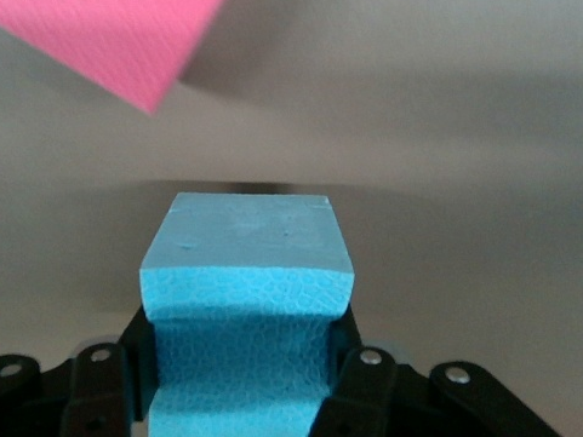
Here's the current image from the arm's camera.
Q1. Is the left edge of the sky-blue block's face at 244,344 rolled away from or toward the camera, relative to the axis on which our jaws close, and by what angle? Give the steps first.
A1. Normal (right, down, forward): (0.10, 0.30, -0.95)
Line between the fingertips: (1.00, -0.02, 0.02)
Result: 4° toward the camera

